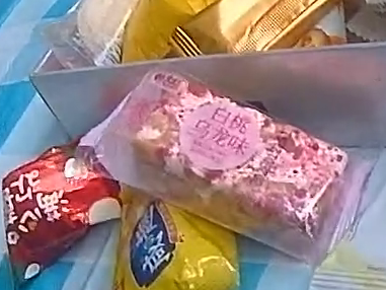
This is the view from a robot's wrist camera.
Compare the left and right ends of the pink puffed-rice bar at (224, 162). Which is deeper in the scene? the left end
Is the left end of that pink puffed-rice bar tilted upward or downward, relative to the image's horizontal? upward
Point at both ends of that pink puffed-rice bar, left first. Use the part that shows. (108, 108) and (342, 214)
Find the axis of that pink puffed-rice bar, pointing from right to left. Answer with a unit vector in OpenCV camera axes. [-0.89, -0.38, 0.24]
